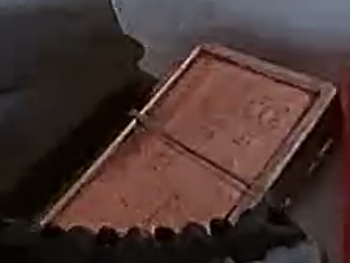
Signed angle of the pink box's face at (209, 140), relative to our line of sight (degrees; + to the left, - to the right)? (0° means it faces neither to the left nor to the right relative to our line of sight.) 7
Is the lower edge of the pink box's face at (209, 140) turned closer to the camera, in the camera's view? yes
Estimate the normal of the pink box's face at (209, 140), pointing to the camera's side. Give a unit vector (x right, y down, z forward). [-0.12, -0.67, -0.73]
